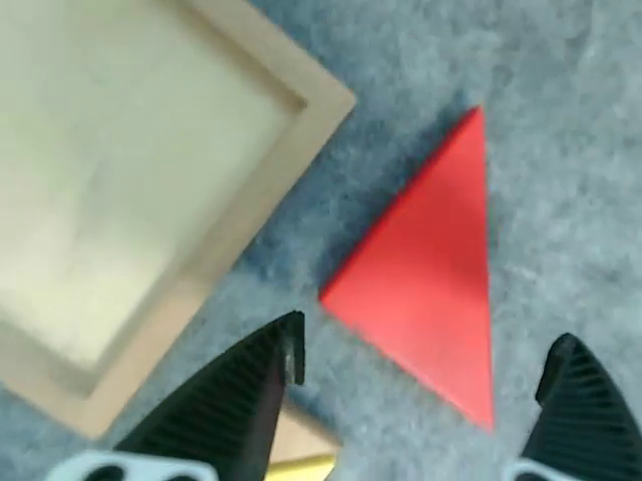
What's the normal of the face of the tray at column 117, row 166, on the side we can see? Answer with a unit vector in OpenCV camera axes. (0.03, 0.18, -0.98)
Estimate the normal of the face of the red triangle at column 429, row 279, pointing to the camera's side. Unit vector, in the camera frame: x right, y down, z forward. (0.05, 0.18, -0.98)
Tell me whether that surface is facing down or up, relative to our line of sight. Down.
